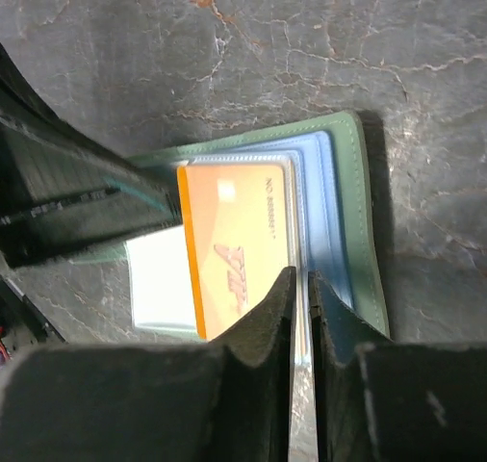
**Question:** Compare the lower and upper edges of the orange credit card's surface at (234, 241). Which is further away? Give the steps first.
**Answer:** Normal (right, down, forward): (-0.56, 0.23, -0.80)
Result: Lower.

